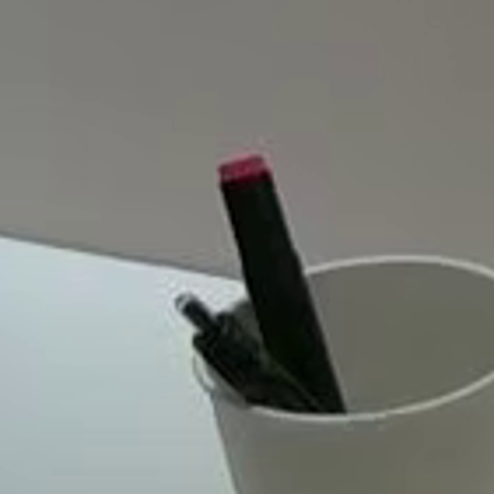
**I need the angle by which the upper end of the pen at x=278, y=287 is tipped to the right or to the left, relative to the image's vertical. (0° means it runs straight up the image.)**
left by 19°

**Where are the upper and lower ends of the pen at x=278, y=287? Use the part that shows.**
x=233, y=159 and x=322, y=415

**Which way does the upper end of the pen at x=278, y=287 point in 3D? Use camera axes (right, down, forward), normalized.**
(-0.32, -0.95, 0.02)

